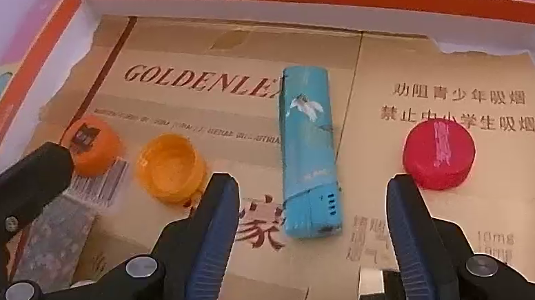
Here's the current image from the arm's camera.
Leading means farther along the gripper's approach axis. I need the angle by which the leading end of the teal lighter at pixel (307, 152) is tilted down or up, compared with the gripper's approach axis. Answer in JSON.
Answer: {"direction": "up", "degrees": 35}
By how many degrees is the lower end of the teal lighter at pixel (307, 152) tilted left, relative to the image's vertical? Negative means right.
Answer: -4
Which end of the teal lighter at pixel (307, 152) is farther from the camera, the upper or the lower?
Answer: upper
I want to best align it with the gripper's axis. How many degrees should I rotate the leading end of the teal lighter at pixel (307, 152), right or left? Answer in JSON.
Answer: {"turn": "right", "degrees": 5}
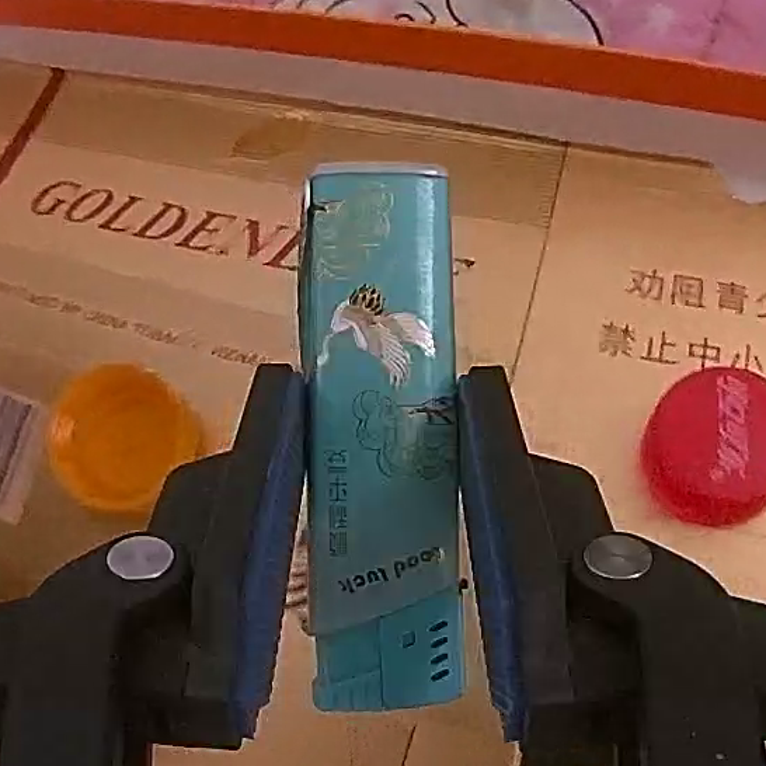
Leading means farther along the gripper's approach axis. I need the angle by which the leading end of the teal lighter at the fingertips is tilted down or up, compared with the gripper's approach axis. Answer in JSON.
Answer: {"direction": "up", "degrees": 50}
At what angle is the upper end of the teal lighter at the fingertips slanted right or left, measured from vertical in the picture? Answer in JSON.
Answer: {"direction": "none", "degrees": 0}
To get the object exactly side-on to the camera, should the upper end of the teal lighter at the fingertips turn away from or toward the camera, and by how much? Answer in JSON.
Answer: {"turn": "toward", "degrees": 7}
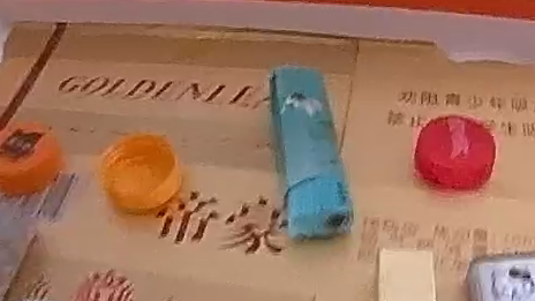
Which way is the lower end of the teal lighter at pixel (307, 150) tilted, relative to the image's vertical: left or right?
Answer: right
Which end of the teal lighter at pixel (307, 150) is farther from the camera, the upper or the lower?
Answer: upper
